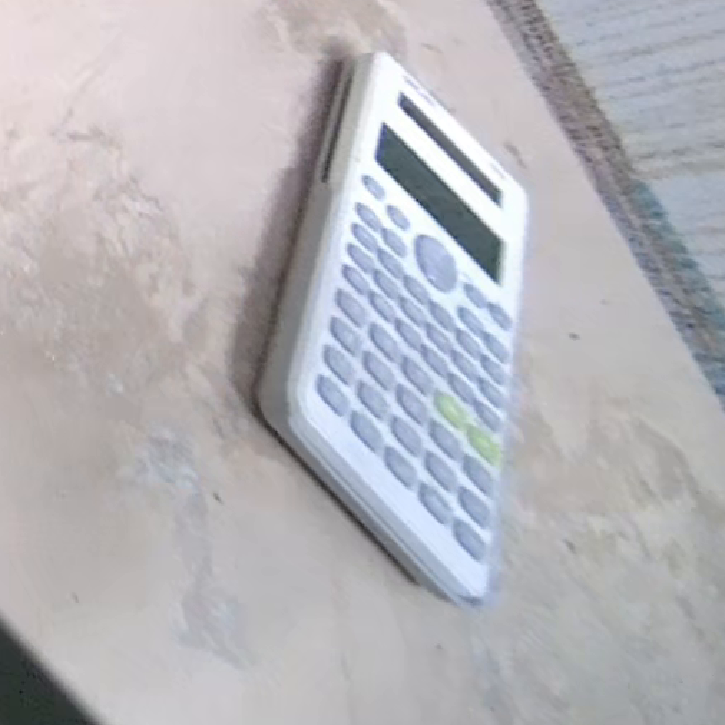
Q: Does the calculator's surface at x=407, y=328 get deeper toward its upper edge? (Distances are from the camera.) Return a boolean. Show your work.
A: Normal (right, down, forward): [0.85, -0.16, -0.50]
Result: True
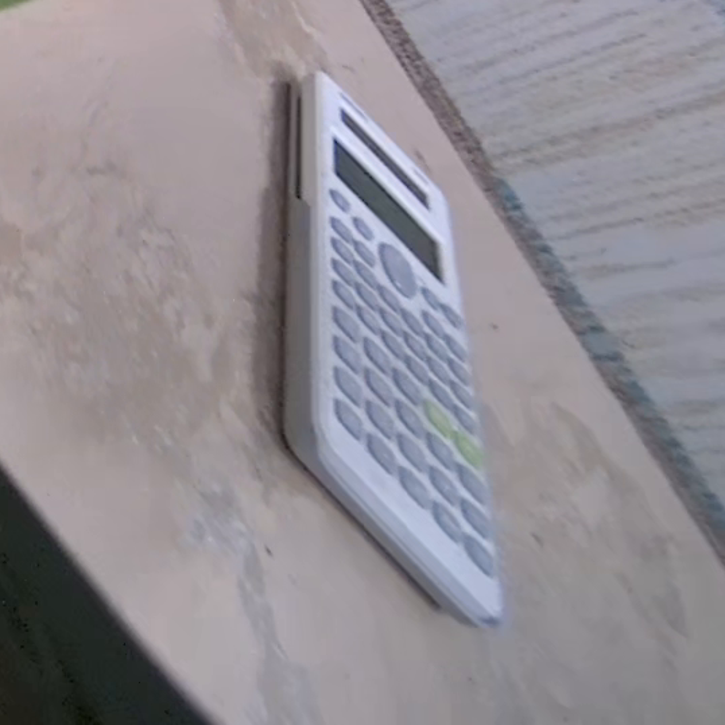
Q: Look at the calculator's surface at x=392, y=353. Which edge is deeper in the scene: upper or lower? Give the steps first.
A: Normal (right, down, forward): [0.86, -0.27, -0.43]
Result: The upper edge.
